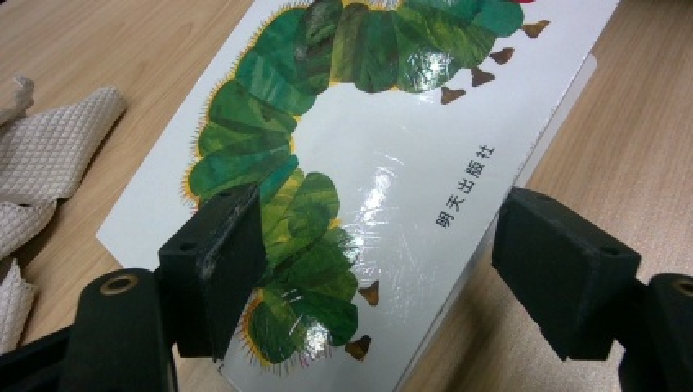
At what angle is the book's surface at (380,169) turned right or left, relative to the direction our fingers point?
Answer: Left by 19 deg.
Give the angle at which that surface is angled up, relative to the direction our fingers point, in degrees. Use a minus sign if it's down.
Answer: 35
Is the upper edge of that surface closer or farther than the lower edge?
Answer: Farther.
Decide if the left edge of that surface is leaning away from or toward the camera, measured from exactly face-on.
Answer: Away.
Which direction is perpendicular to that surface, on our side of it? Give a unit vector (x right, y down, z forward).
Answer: x=-0.27, y=-0.29, z=-0.92
